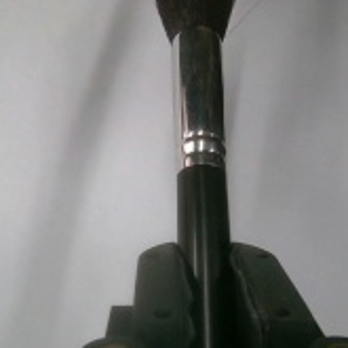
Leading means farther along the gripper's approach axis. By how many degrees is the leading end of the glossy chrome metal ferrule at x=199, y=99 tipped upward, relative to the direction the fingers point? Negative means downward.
59
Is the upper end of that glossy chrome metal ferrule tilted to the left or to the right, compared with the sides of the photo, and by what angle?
2° to the left.
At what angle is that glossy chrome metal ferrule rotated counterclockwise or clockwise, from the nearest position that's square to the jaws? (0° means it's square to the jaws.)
1° counterclockwise.
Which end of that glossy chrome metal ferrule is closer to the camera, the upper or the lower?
The lower end.
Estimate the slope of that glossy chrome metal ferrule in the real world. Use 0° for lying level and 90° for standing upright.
10°.
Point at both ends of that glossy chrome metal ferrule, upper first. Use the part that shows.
x=196, y=26 and x=202, y=166
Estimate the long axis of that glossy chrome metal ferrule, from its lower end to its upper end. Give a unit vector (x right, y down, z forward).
(-0.03, -0.93, 0.38)
